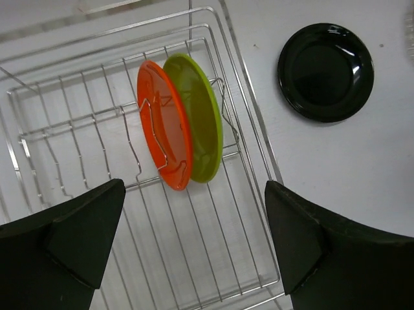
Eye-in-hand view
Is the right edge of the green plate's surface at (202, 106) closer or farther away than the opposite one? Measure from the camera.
closer
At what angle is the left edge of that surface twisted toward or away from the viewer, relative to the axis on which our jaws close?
60° away from the viewer
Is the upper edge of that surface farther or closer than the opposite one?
closer
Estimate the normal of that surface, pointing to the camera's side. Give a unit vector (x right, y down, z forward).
x=-0.86, y=0.23, z=-0.46
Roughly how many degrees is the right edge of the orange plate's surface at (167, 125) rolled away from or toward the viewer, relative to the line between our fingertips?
60° toward the viewer
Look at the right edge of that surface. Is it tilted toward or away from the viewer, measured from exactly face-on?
toward the viewer
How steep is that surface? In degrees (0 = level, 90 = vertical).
71°
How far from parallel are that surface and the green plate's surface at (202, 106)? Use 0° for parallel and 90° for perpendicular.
4°
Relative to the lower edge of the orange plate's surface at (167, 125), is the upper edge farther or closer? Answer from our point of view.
closer
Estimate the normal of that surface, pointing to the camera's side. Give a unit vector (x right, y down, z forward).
x=-0.87, y=0.28, z=-0.42
